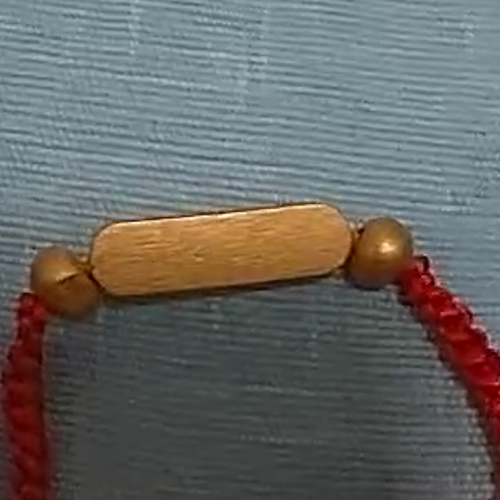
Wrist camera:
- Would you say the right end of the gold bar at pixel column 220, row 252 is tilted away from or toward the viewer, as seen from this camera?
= away
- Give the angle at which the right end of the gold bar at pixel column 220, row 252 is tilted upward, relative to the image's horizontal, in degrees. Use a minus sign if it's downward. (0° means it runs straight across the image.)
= 7
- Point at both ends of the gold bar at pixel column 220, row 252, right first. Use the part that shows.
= column 352, row 233 and column 88, row 266
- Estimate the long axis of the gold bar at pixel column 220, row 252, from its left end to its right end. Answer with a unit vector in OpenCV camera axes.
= x=0.98, y=-0.13, z=0.17
